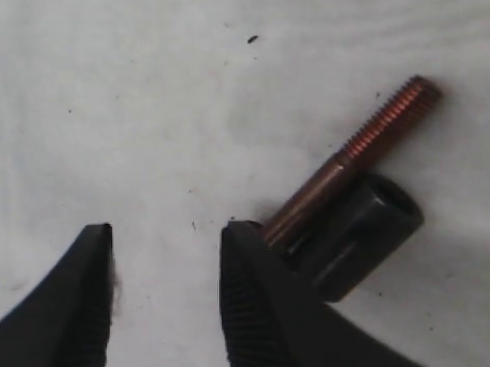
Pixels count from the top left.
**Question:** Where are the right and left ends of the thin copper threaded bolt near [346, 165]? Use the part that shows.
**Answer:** [433, 83] and [265, 241]

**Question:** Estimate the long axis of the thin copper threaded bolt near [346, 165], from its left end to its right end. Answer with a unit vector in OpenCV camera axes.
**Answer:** [0.62, -0.66, -0.42]

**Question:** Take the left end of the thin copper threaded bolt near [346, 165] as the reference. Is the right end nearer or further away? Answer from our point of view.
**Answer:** Nearer.

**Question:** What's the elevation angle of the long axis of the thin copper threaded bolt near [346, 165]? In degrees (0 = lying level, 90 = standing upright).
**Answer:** 6 deg.

